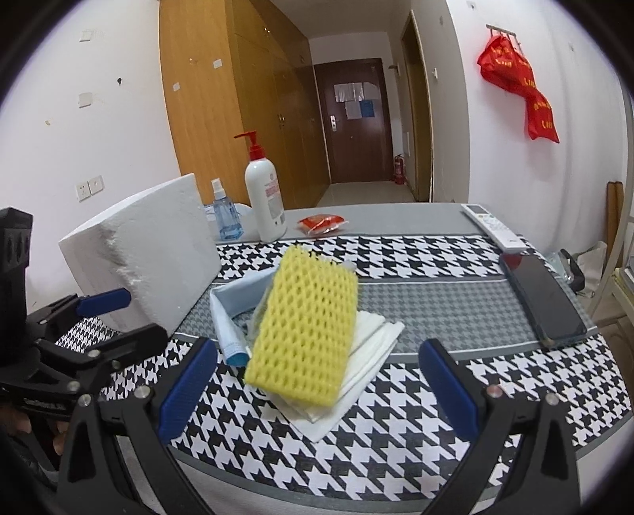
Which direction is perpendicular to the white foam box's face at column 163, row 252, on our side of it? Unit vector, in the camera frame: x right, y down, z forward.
x=0.99, y=-0.08, z=-0.15

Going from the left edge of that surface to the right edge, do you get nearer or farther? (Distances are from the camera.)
Farther

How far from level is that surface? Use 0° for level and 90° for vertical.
90°

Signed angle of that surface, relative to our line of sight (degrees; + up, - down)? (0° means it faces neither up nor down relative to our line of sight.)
8

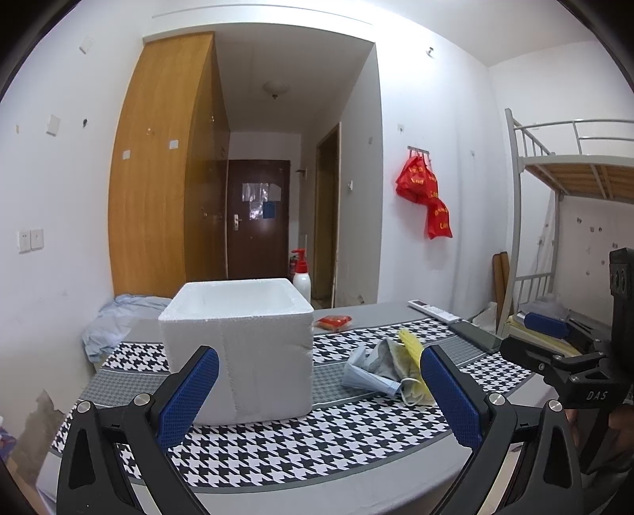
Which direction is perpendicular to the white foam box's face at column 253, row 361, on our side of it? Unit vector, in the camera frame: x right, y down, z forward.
x=0.39, y=0.13, z=-0.91

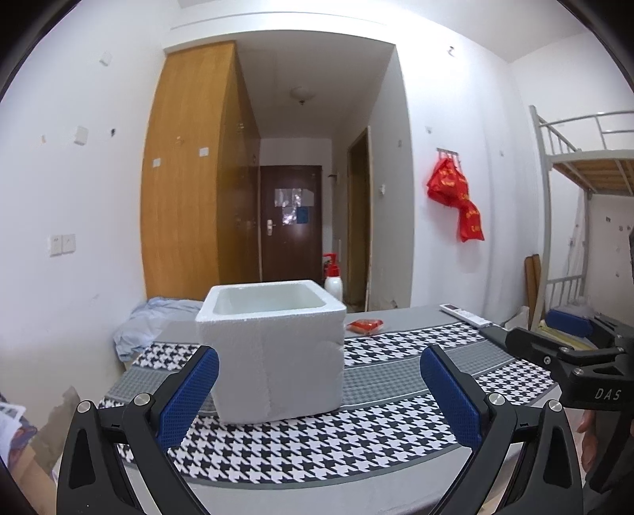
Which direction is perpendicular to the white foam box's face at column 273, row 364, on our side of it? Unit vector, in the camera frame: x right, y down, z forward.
x=0.27, y=0.11, z=-0.96

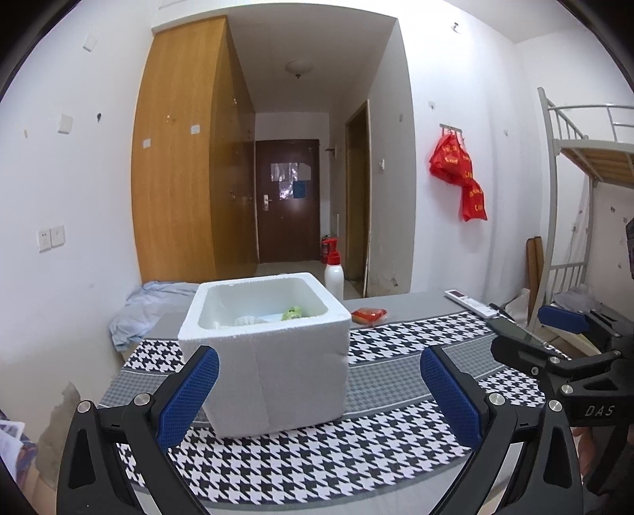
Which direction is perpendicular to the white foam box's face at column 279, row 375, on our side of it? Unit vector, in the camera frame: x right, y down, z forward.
x=0.29, y=0.22, z=-0.93

